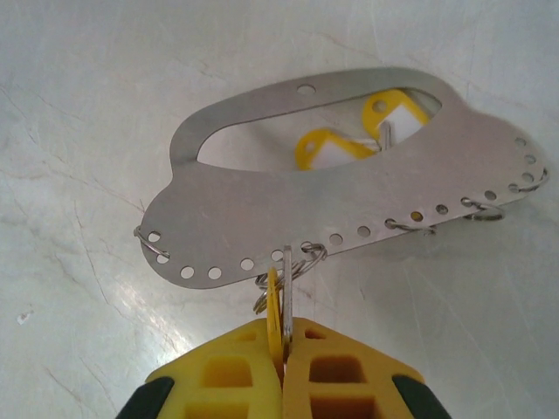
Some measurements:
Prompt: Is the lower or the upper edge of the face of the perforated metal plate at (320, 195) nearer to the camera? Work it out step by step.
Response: Normal (right, down, forward): (-0.11, -0.39, -0.92)
Result: Lower

